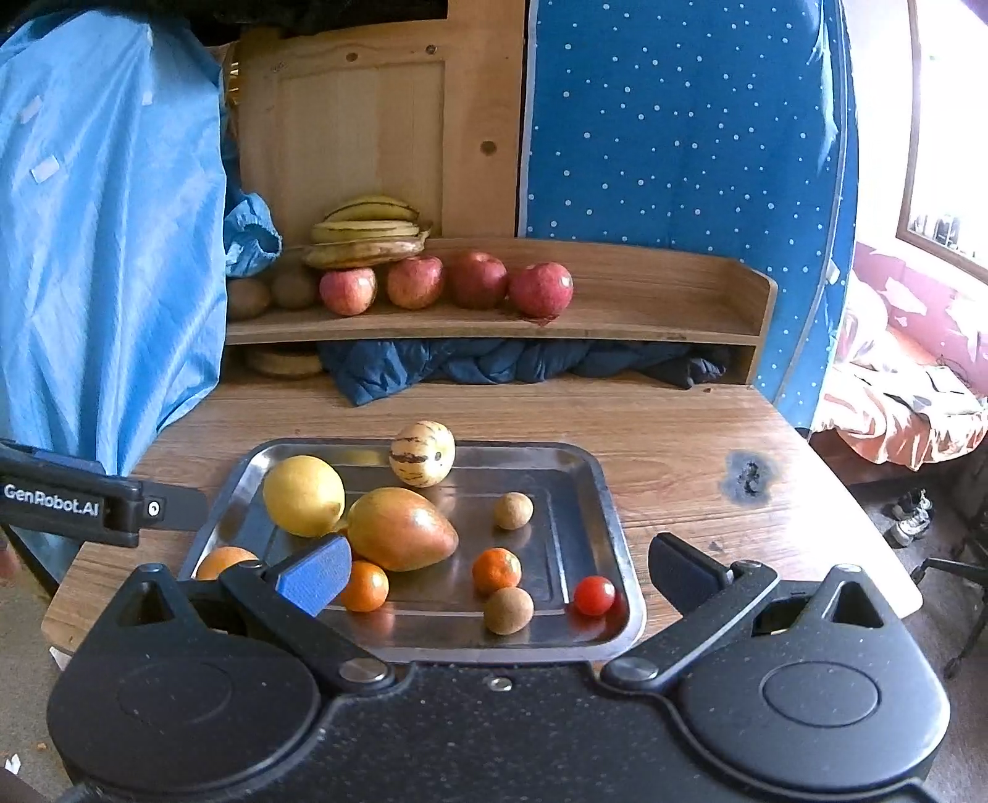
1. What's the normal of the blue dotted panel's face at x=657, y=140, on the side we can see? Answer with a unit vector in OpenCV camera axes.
(0.02, 0.61, -0.80)
